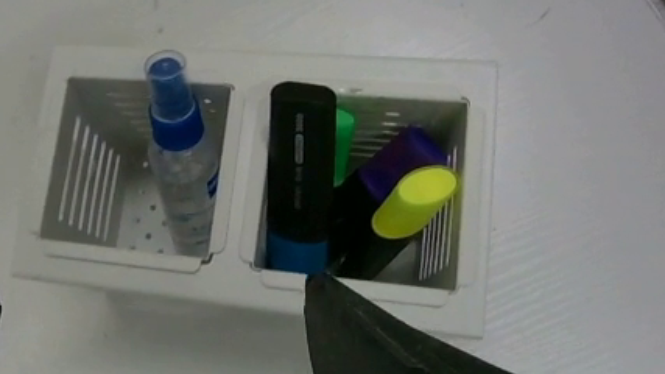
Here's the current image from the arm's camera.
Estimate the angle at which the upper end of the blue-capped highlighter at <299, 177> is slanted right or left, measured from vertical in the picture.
right by 1 degree
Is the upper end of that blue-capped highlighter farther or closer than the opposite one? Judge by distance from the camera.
closer
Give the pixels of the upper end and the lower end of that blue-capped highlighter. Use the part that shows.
<301, 81> and <297, 272>
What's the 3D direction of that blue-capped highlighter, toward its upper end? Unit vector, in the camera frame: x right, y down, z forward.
(0.05, -0.75, -0.66)
